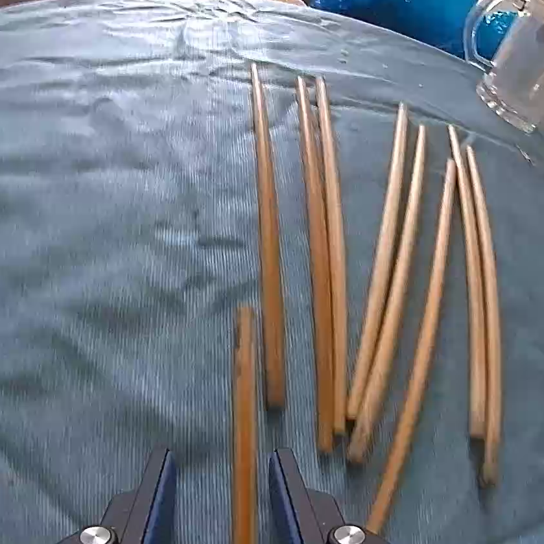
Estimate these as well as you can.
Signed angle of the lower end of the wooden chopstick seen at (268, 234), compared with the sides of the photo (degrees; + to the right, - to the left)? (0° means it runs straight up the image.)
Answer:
3
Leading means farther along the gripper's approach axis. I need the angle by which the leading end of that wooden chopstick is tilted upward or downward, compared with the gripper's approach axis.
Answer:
53 deg upward
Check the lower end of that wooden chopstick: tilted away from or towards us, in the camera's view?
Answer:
towards us
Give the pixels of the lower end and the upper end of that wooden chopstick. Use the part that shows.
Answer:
(275, 408) and (255, 63)
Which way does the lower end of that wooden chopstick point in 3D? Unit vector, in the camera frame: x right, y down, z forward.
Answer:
x=0.03, y=0.83, z=-0.56
